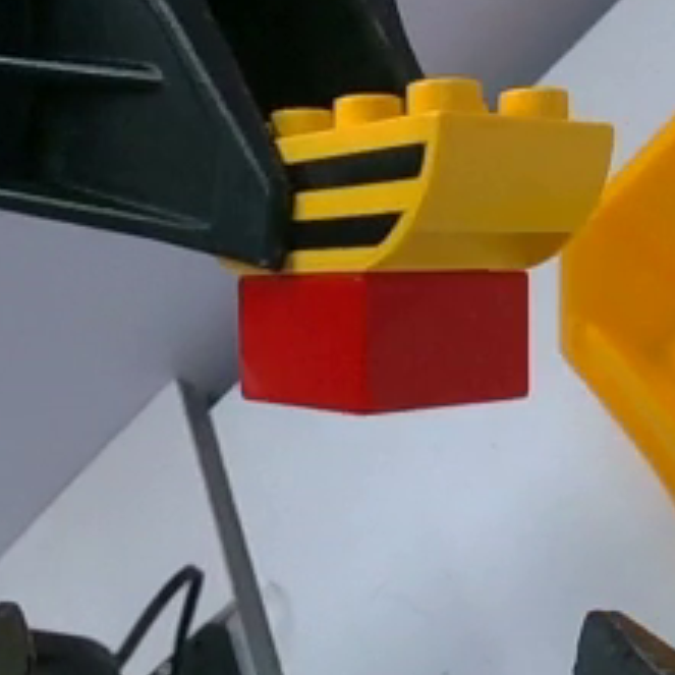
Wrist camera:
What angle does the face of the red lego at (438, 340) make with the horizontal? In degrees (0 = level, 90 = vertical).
84°
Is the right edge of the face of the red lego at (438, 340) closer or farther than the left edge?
farther
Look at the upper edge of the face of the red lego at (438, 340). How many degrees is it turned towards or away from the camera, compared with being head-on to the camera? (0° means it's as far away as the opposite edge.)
towards by 5°
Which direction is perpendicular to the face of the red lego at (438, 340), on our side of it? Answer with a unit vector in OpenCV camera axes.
(0.52, 0.07, -0.85)
